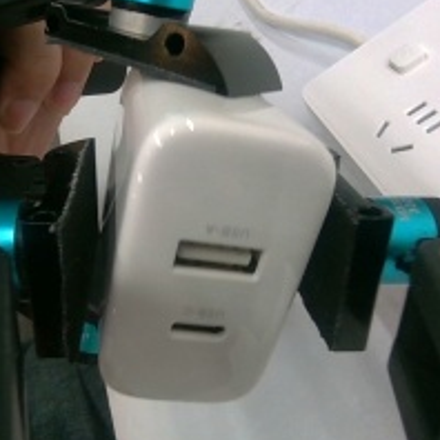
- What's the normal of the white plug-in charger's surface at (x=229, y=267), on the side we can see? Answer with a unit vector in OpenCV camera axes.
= x=0.18, y=0.43, z=-0.88
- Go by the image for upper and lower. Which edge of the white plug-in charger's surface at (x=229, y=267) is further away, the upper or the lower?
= Lower.
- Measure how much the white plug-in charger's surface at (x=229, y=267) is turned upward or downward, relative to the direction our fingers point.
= Down by 6°.
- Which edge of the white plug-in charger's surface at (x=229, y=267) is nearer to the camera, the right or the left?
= Left.
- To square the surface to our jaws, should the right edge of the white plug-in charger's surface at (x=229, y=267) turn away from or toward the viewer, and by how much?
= Turn it toward the viewer by 3°.
